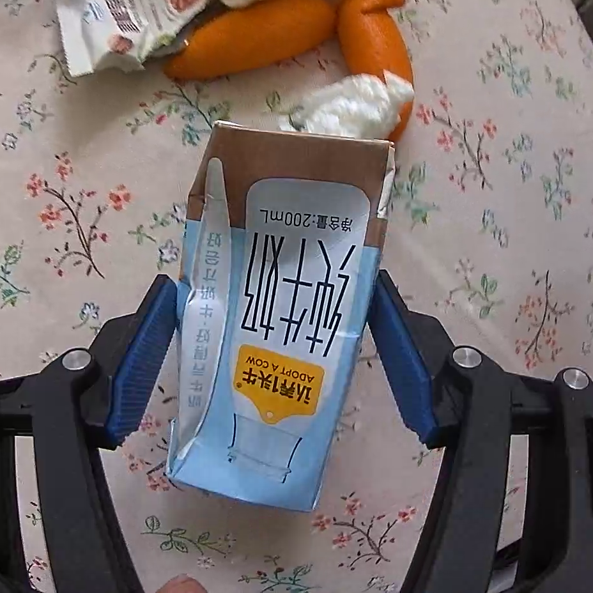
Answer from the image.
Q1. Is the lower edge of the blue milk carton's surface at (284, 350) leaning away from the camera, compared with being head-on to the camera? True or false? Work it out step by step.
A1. Normal (right, down, forward): (-0.24, 0.10, -0.97)
Result: true

